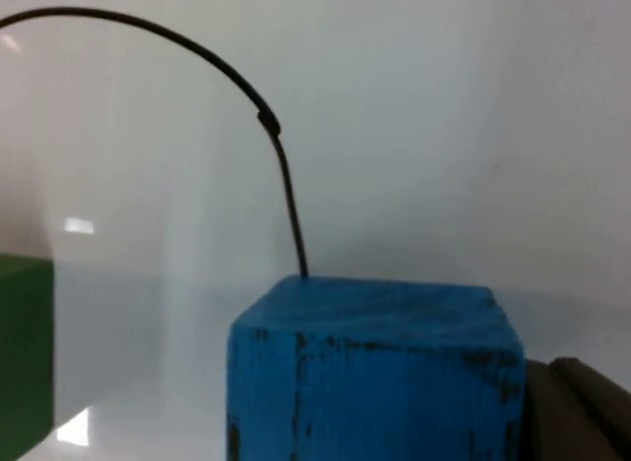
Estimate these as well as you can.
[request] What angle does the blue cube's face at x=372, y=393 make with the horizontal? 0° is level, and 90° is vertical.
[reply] 2°
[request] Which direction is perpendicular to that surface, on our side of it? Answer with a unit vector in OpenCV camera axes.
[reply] [-0.19, 0.07, -0.98]
